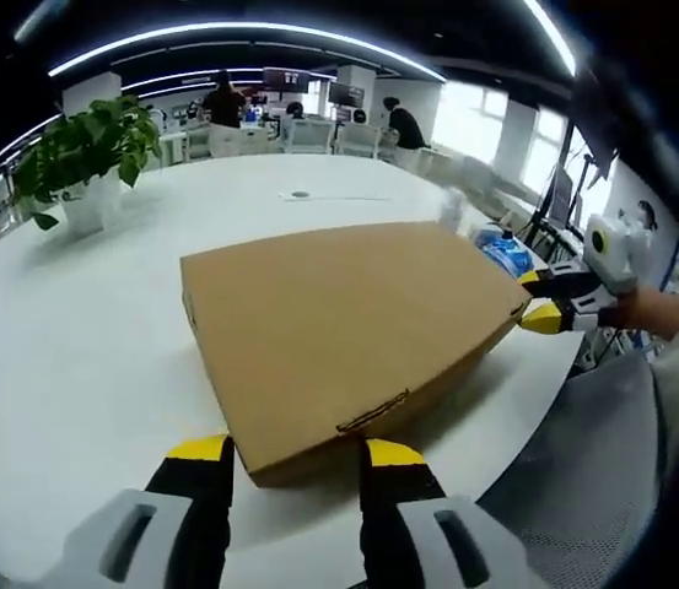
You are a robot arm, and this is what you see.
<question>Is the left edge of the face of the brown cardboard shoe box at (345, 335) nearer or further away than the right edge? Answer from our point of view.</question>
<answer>Nearer</answer>
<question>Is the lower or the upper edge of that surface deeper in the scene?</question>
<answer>The upper edge</answer>
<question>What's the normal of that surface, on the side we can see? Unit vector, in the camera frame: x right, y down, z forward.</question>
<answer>x=0.17, y=-0.75, z=-0.64</answer>
